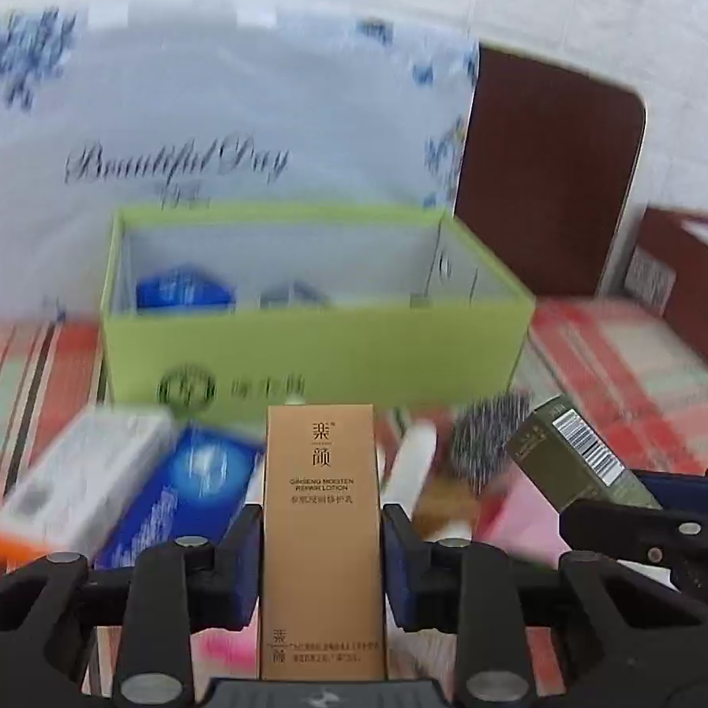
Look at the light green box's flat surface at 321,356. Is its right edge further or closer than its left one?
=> Further.
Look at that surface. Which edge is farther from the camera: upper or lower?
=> The lower edge.
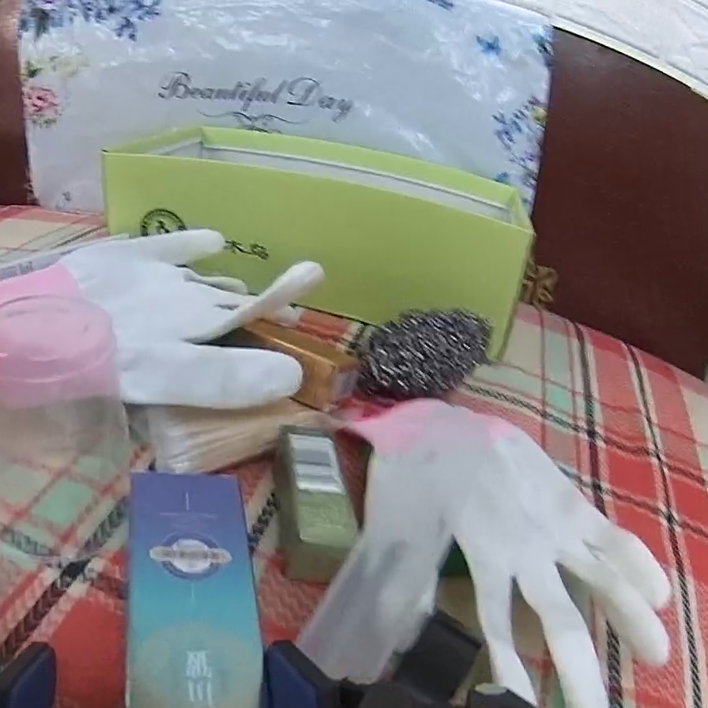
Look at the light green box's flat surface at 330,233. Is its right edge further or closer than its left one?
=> Closer.
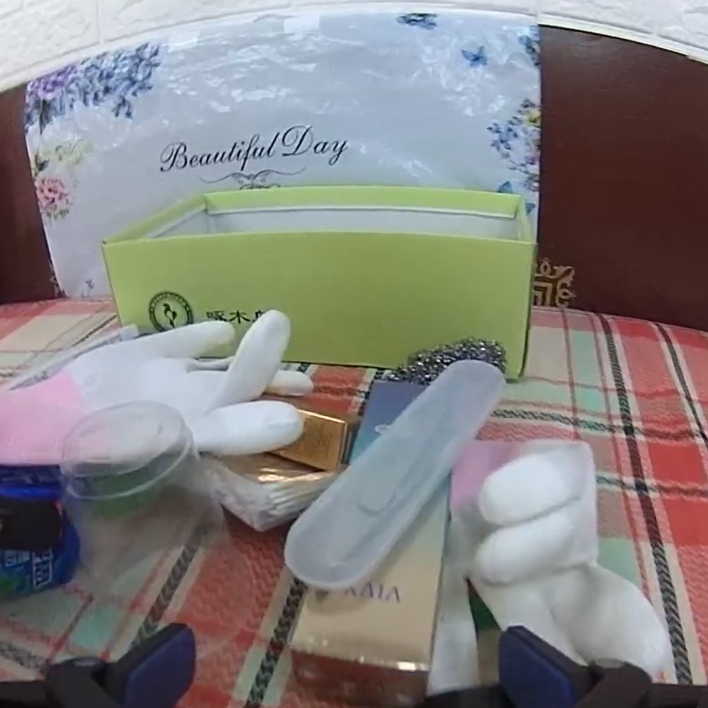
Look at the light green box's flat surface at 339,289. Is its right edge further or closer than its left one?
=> Closer.
